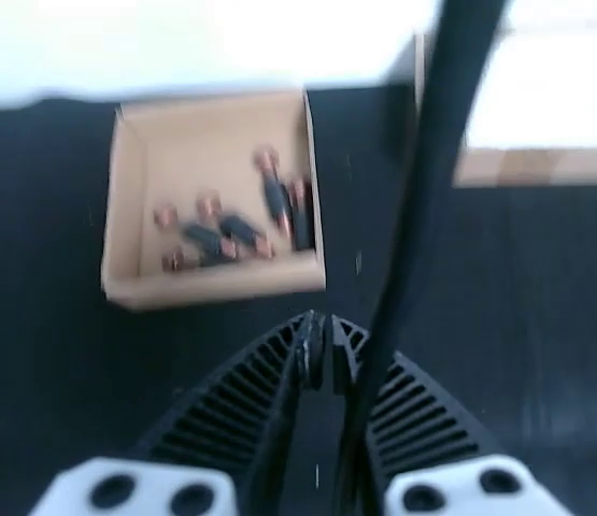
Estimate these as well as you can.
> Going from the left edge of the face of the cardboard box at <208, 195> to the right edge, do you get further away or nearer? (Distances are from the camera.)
nearer
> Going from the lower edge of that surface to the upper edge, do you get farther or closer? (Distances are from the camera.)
farther
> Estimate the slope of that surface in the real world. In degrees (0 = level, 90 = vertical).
2 degrees
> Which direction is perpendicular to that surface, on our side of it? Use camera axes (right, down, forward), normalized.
x=-0.20, y=-0.41, z=-0.89
